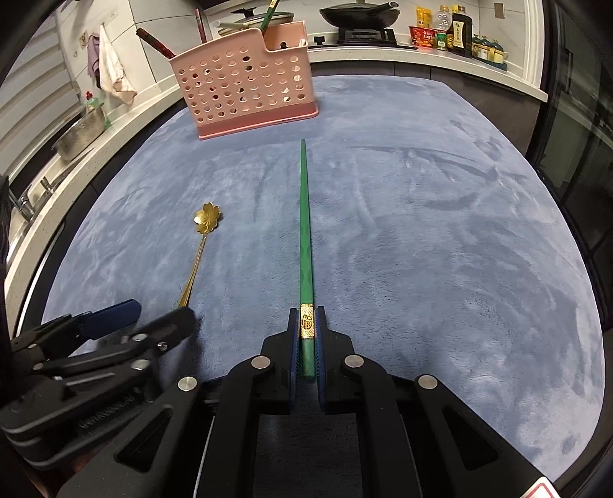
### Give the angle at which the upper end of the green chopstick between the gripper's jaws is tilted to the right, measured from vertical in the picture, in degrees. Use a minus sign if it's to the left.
-2

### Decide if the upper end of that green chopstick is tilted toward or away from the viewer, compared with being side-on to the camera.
away

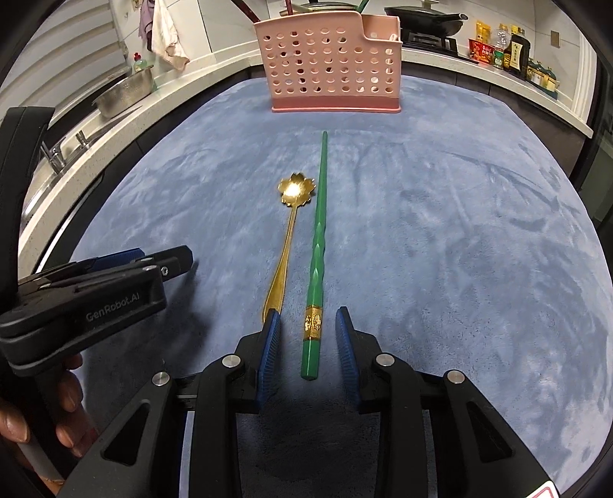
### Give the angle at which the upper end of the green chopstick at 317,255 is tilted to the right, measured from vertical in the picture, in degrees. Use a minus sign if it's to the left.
4

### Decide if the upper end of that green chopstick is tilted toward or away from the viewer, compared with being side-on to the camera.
away

